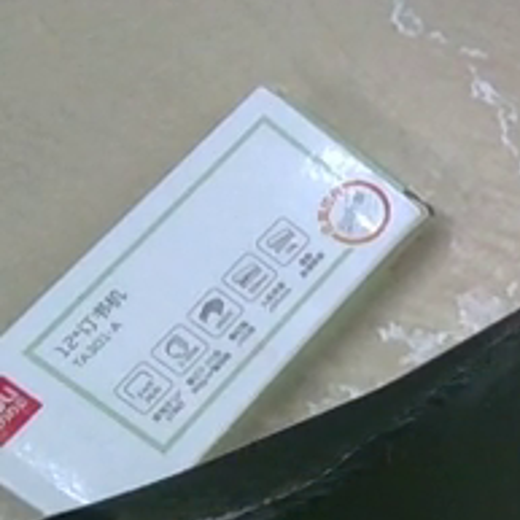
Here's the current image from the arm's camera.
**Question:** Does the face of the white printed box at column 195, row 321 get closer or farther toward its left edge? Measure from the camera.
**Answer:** farther

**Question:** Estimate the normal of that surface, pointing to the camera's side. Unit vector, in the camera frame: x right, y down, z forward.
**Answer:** x=-0.24, y=-0.06, z=-0.97

